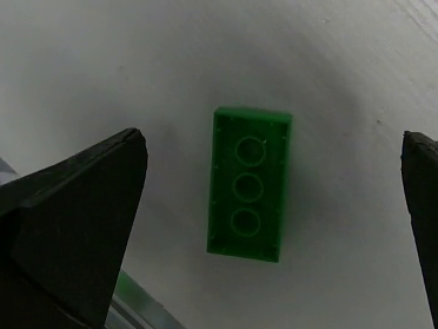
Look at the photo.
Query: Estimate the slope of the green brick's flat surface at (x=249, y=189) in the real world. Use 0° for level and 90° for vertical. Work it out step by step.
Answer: Normal (right, down, forward): x=-0.25, y=0.35, z=-0.90
Up: x=-0.26, y=0.35, z=-0.90
Result: 1°.
